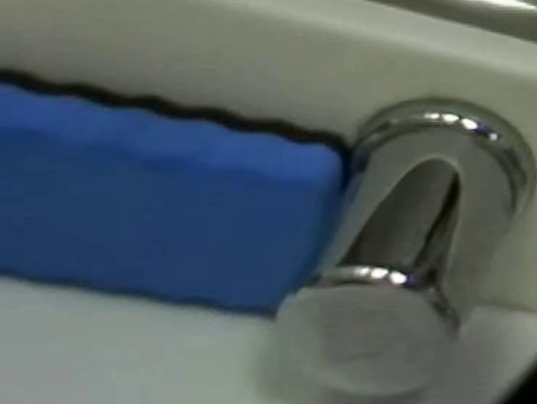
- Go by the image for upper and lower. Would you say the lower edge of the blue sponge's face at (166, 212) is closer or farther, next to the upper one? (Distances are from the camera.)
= Farther
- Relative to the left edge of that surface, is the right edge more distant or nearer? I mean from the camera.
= Nearer
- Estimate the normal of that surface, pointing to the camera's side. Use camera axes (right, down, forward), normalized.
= (-0.37, 0.63, -0.68)
